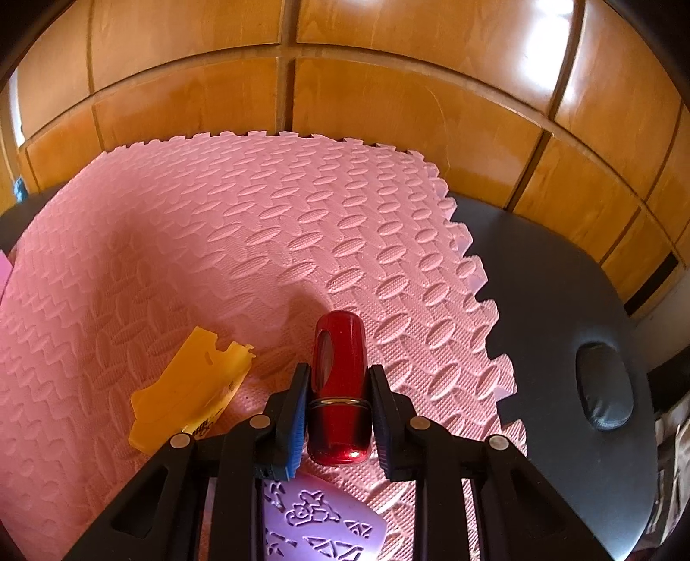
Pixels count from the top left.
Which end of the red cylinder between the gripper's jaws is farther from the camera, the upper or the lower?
the upper end

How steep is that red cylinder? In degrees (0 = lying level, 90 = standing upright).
0°

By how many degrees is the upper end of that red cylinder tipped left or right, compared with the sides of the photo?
1° right

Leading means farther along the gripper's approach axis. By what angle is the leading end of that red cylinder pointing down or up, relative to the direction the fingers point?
40° up

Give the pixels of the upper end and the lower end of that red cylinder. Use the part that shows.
(x=340, y=310) and (x=336, y=466)

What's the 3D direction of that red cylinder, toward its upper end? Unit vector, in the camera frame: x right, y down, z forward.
[0.01, -0.77, 0.64]

